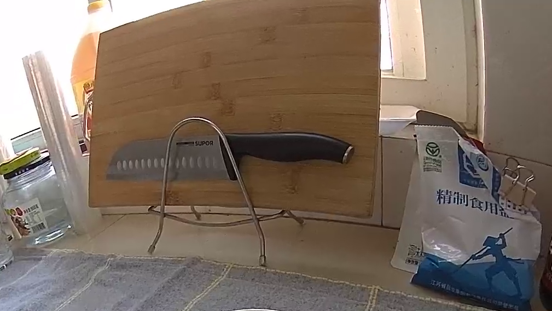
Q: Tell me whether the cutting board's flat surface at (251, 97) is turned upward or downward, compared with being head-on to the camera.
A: up
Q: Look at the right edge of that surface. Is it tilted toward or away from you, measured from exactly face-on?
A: toward
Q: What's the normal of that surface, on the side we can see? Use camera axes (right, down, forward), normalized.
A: [-0.40, -0.14, -0.91]
